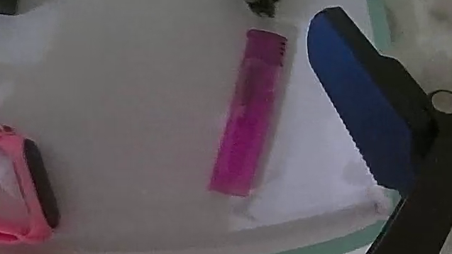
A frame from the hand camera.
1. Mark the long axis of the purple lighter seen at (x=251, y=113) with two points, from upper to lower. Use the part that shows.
(x=269, y=31) and (x=228, y=194)
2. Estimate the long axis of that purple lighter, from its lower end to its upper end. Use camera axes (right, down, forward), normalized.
[0.23, -0.97, 0.03]
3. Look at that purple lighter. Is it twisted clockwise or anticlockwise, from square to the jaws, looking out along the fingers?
Clockwise.
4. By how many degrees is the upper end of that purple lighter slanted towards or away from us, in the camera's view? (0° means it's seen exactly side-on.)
Away by 4°.
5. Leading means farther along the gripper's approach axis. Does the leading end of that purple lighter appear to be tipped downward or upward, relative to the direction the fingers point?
Up.
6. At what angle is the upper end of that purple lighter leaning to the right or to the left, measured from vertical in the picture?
Right by 14°.
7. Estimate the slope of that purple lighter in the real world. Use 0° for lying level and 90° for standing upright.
0°.
